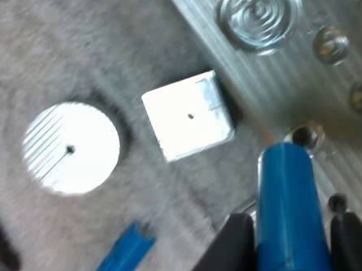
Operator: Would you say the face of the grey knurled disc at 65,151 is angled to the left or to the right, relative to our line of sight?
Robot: to the left
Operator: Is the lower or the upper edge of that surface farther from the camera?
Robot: the lower edge
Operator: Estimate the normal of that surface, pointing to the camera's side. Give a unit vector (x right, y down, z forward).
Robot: (-0.09, 0.16, -0.98)
